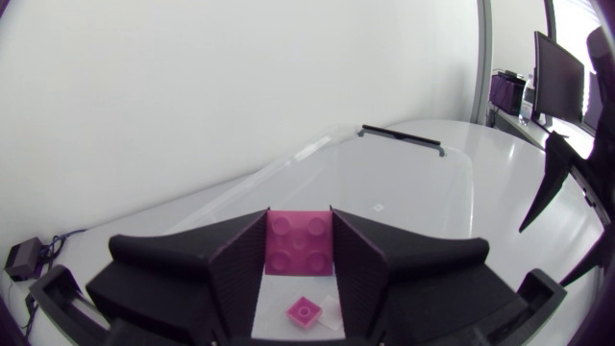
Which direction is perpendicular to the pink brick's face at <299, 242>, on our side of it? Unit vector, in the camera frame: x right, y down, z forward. (0.03, -0.19, -0.98)
